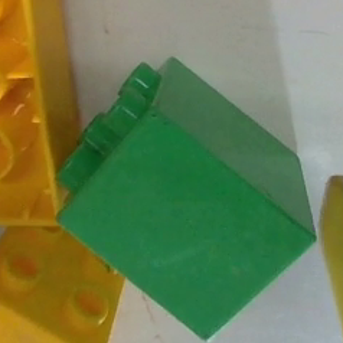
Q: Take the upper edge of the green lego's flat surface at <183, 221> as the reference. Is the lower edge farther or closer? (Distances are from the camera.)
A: farther
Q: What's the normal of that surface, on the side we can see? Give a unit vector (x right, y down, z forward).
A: [-0.11, 0.48, -0.87]
